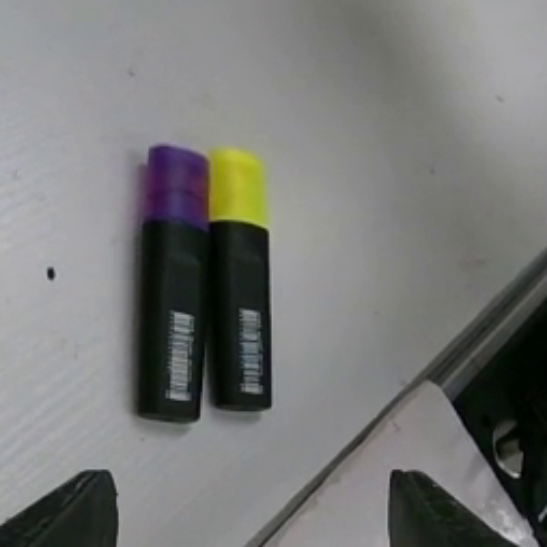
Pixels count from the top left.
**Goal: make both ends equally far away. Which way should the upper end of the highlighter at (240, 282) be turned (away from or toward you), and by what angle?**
turn it toward me by 17°

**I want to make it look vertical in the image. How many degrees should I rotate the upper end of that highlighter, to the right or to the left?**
0°

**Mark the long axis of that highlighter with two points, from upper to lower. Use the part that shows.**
(239, 149) and (240, 410)

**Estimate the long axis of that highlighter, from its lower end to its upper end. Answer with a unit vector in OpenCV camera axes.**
[-0.01, -0.95, 0.30]

